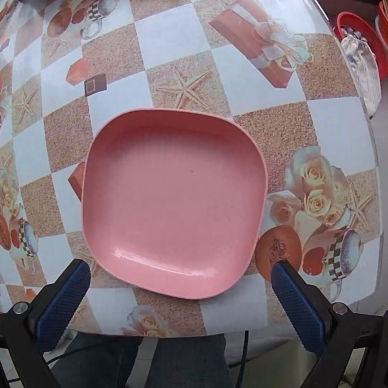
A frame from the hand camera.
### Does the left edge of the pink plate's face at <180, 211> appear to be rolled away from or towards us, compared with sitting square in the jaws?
away

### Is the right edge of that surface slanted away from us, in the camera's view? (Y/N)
N

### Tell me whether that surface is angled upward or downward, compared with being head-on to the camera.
down

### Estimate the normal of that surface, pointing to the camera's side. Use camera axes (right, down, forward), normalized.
[-0.14, 0.08, -0.99]

